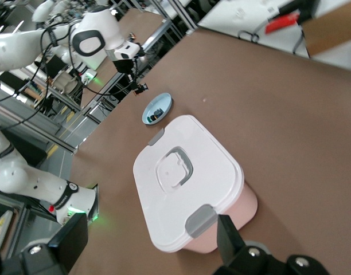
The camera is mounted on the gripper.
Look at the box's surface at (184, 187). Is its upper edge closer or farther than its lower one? Farther.
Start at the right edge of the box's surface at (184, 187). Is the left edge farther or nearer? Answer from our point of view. Farther.
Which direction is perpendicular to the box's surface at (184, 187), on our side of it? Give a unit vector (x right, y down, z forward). x=-0.62, y=-0.52, z=-0.58
